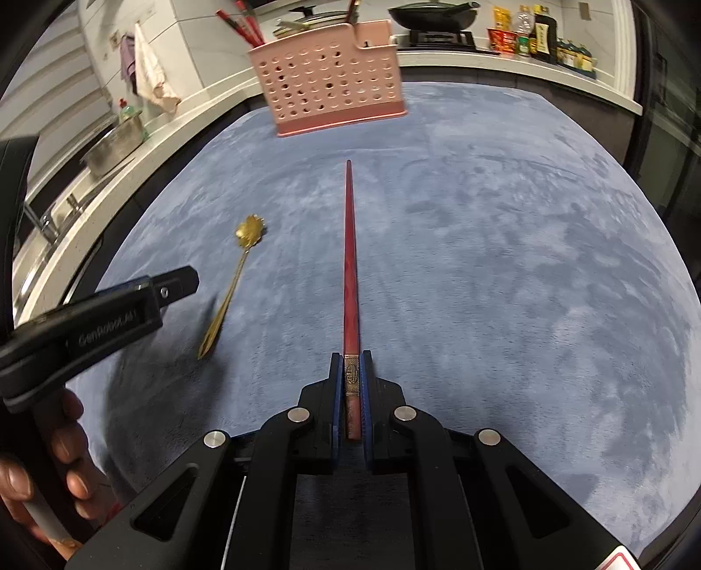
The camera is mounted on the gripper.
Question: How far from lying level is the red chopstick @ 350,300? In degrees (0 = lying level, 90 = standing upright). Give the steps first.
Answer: Ends: upper 348,160; lower 353,440
Axis, lower to upper (right, down, forward): x=-0.01, y=-0.77, z=0.64
Up: x=-0.20, y=-0.58, z=-0.79
Result: 3°.

